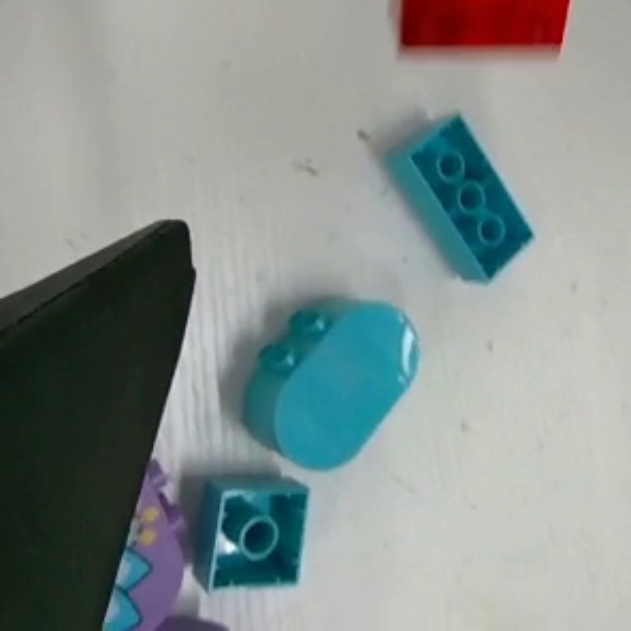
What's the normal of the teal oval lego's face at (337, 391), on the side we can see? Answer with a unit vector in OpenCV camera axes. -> (0.38, 0.06, -0.92)
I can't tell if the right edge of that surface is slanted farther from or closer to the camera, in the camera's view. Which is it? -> Farther from the camera.
